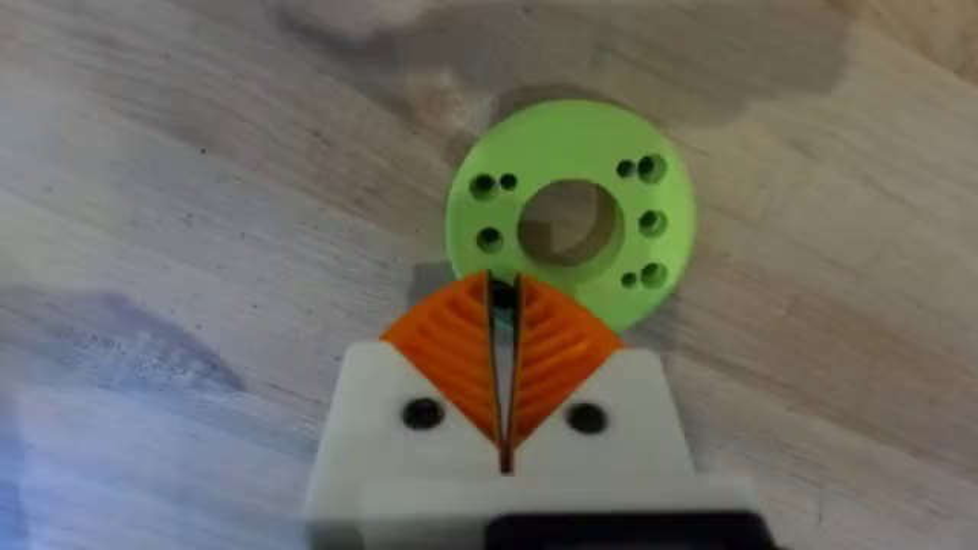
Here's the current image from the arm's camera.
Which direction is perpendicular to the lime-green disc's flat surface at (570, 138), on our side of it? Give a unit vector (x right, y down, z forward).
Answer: [0.00, 0.32, -0.95]
